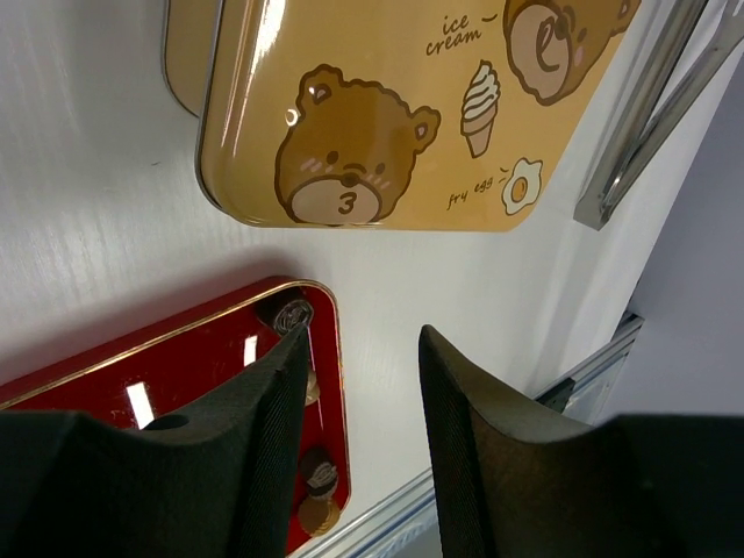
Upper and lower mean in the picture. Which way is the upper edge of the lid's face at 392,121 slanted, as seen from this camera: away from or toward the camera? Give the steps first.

Normal (right, down, forward): x=0.59, y=0.53, z=-0.62
Result: toward the camera

